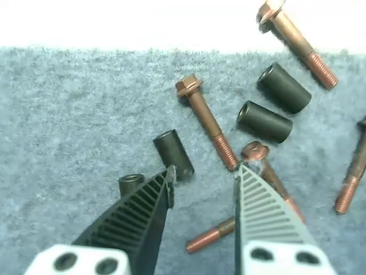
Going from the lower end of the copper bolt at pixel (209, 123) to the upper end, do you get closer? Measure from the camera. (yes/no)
Yes.
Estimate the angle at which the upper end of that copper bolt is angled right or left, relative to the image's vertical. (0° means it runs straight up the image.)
30 deg left.
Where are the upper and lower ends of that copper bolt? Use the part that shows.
(183, 78) and (235, 169)
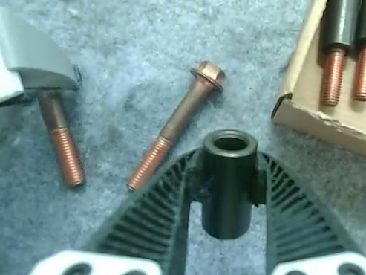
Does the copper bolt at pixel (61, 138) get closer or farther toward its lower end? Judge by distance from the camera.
Closer.
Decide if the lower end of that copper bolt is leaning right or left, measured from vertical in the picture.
Right.
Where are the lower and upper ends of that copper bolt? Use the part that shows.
(76, 185) and (45, 90)
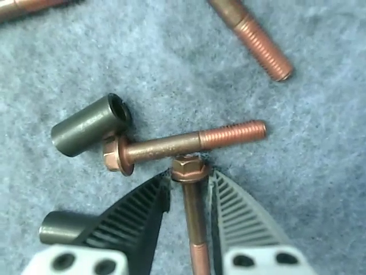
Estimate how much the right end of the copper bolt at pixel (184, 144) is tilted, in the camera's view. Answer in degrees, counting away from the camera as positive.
-7
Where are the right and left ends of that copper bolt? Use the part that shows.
(265, 129) and (104, 159)
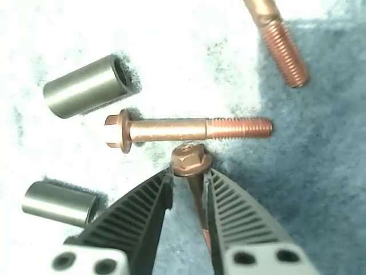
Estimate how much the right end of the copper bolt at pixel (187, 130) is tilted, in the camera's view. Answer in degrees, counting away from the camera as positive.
2
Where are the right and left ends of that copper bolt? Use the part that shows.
(271, 127) and (104, 132)
